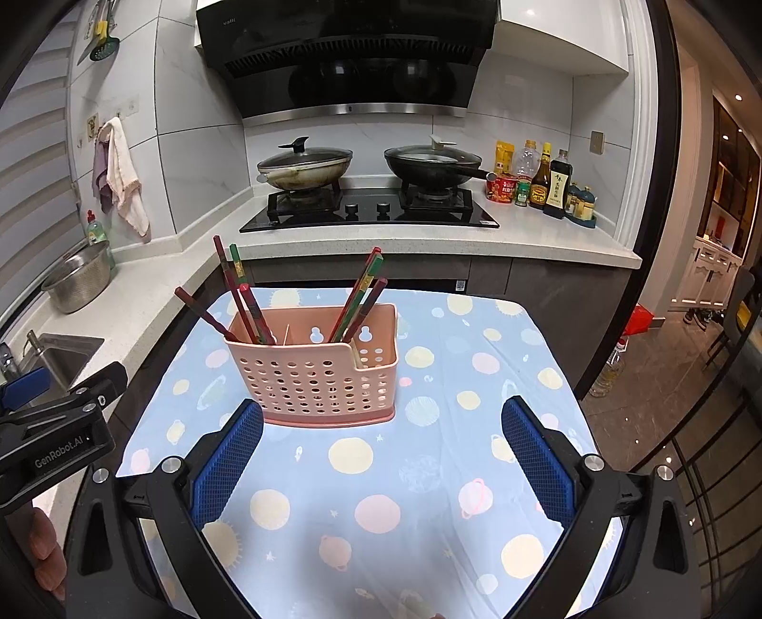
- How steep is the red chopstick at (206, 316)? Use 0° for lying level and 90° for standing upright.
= 65°
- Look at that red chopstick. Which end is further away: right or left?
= right
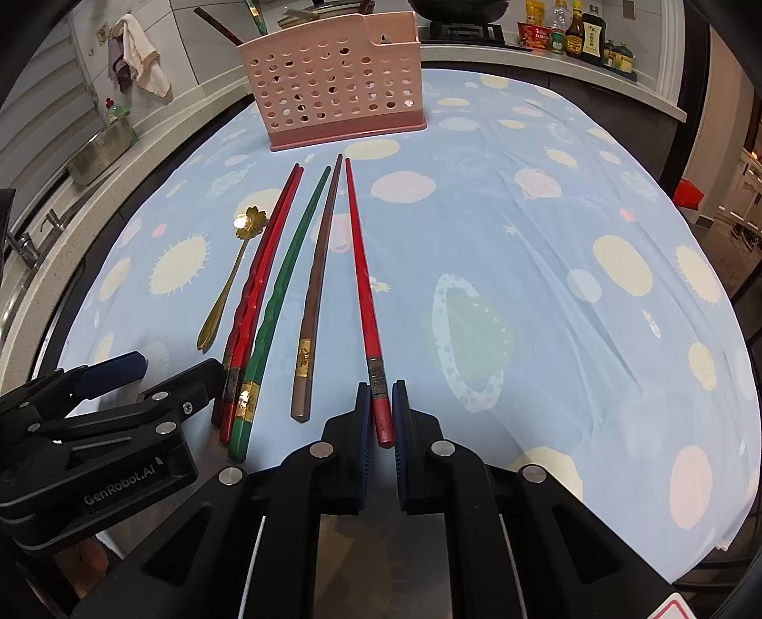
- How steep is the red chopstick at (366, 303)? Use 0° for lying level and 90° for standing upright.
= 0°
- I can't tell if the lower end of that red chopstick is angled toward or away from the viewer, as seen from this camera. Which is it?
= toward
